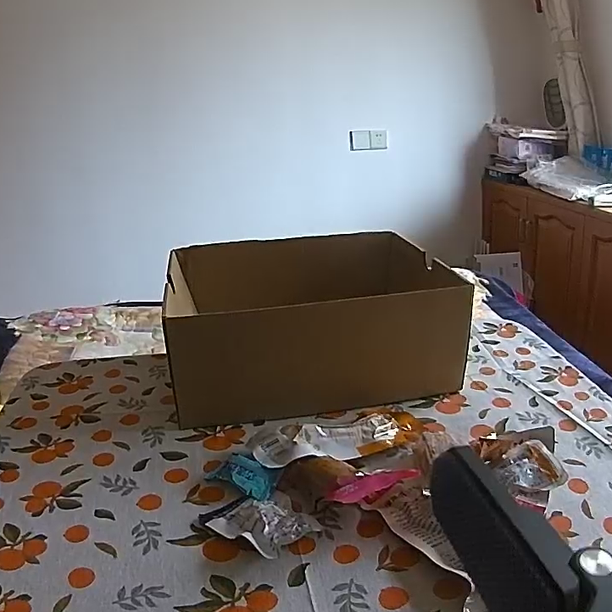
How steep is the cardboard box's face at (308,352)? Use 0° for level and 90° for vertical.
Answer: 87°
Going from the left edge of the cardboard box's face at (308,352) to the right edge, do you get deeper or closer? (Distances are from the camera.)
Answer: deeper
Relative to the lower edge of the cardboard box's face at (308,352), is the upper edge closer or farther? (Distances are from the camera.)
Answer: closer
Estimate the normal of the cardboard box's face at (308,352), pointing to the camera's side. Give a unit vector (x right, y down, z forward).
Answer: [0.22, 0.39, -0.89]
